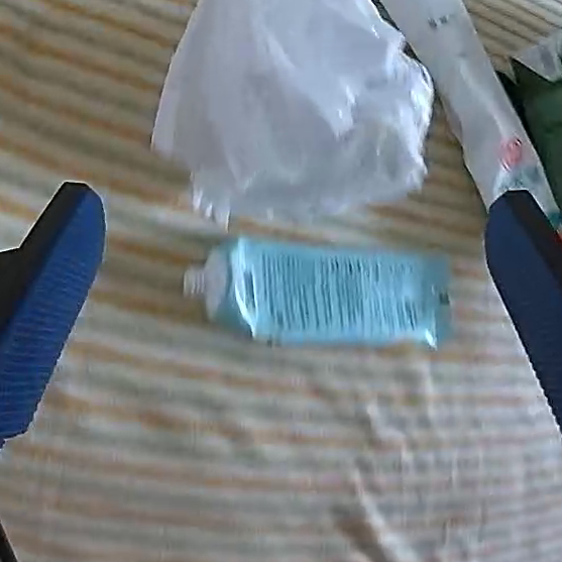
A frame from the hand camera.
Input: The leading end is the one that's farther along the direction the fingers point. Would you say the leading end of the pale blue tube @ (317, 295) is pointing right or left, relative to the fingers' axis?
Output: right
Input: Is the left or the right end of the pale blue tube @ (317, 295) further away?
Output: right
